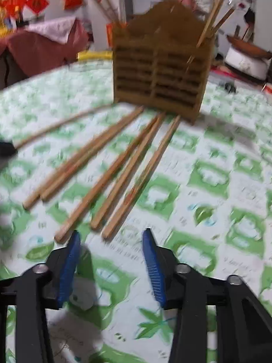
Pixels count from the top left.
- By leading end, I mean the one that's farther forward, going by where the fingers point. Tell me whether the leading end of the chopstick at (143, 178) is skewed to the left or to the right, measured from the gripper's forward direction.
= To the right
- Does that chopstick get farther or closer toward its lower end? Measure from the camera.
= Closer
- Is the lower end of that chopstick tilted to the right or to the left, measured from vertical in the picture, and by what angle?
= 31 degrees to the left
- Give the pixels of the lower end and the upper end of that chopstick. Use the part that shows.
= (104, 239) and (180, 116)
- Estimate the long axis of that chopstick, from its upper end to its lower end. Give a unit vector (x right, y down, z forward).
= x=-0.43, y=0.66, z=-0.62
